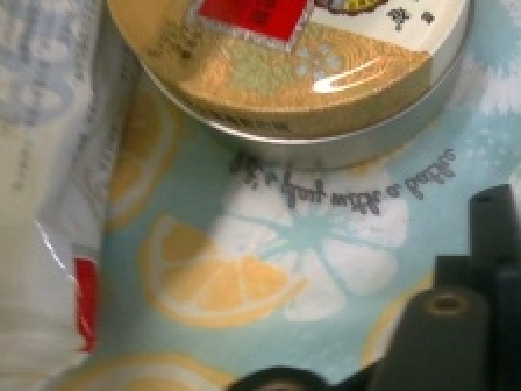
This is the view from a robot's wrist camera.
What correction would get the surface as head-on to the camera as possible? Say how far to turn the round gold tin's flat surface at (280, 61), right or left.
Turn it right by 18 deg.
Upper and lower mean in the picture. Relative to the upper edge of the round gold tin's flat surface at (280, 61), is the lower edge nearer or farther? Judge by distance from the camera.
Nearer.
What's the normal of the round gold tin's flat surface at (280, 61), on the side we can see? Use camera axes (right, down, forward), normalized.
[-0.31, -0.38, -0.87]
